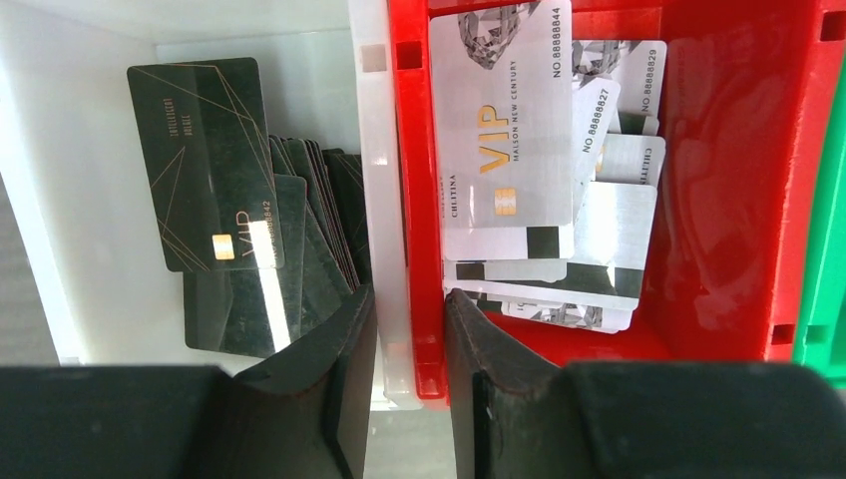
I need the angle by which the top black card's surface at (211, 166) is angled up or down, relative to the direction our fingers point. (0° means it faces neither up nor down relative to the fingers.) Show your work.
Normal (right, down, forward): (0.04, 0.24, -0.97)
Fingers: (-0.01, -0.76, 0.65)
Result: up by 36 deg

